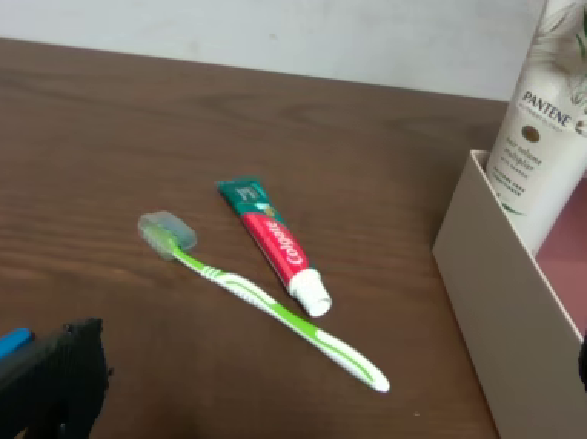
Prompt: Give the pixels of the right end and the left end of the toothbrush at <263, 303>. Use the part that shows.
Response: <391, 385> and <138, 221>

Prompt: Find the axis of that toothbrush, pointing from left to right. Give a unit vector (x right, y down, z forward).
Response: [0.81, 0.45, -0.38]

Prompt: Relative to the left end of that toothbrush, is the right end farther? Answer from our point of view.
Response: No

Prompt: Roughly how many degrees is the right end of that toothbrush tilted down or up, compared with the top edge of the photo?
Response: Down by 33 degrees

